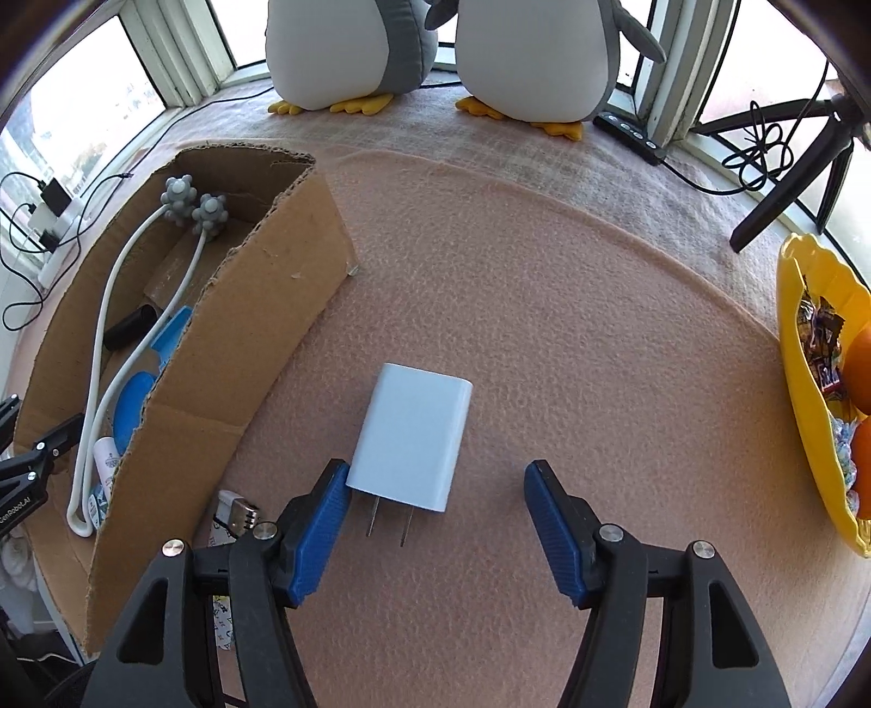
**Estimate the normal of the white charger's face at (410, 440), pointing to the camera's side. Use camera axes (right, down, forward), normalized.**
[-0.04, -0.42, -0.91]

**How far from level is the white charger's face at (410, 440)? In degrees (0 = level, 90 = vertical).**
2 deg.

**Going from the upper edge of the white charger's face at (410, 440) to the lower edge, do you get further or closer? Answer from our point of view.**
Closer.

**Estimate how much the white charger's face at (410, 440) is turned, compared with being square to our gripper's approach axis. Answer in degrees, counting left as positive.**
3

